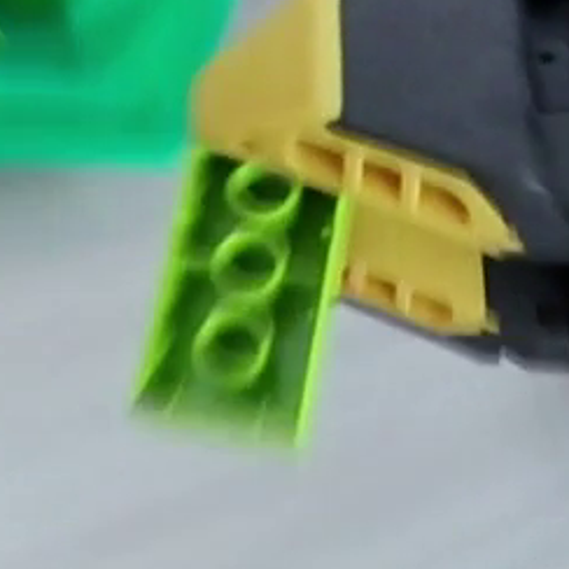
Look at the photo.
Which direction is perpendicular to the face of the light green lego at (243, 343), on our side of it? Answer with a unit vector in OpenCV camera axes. (-0.07, -0.28, -0.96)
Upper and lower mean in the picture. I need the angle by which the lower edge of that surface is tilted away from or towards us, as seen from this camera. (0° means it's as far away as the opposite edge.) 13° towards us
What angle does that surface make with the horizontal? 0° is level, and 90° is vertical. 44°
